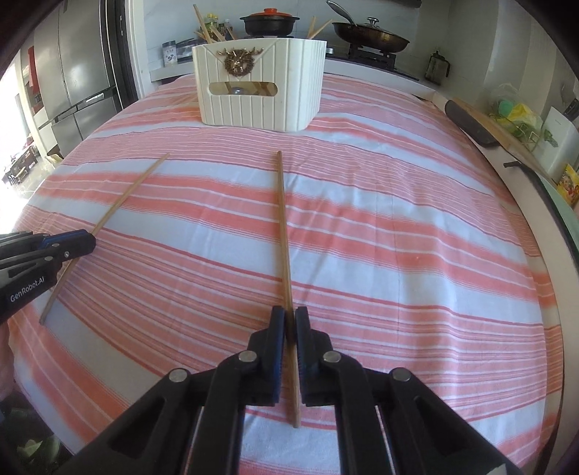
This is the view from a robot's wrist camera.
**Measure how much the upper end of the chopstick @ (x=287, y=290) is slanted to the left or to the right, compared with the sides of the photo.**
Left by 4°.

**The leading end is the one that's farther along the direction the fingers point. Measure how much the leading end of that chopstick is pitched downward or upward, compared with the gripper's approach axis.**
Up by 41°.

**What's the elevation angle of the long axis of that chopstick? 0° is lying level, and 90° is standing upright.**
1°.

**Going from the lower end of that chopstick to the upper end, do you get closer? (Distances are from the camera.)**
Nope.

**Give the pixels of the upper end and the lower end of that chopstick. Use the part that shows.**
(x=278, y=151) and (x=297, y=428)

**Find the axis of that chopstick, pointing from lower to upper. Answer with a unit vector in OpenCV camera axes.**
(-0.07, -0.78, 0.62)

